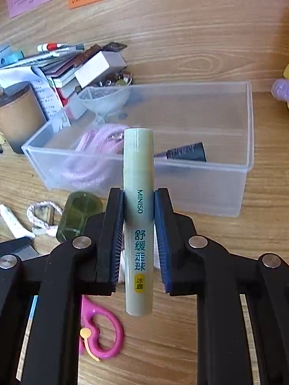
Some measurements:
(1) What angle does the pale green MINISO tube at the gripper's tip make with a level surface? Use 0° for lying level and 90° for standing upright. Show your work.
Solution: Ends: lower 138,316; upper 139,128
Axis, upper to lower (right, down, forward): (0.00, 1.00, 0.08)
Up: (-0.21, -0.66, -0.72)
Result: 45 degrees
